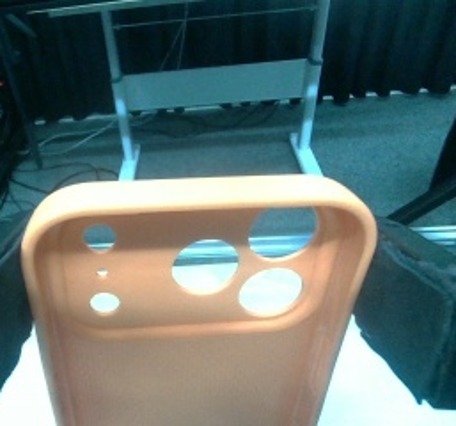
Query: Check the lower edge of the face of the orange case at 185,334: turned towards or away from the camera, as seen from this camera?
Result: away
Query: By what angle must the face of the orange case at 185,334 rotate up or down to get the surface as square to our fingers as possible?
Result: turn it up by 5°
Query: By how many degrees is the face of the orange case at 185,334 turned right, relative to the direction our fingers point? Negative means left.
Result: 2
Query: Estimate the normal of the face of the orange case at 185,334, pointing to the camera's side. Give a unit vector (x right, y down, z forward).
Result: (0.21, 0.38, -0.90)
